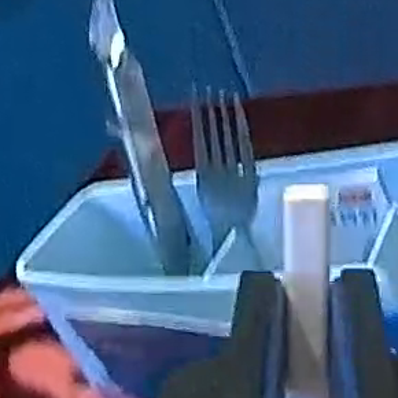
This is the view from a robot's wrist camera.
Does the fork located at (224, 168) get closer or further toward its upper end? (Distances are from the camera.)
Closer

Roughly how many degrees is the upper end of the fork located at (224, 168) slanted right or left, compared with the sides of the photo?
Left by 9°

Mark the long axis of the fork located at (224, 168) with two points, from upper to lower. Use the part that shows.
(213, 88) and (237, 248)

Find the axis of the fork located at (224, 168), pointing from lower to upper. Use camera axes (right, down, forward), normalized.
(-0.15, -0.89, -0.43)

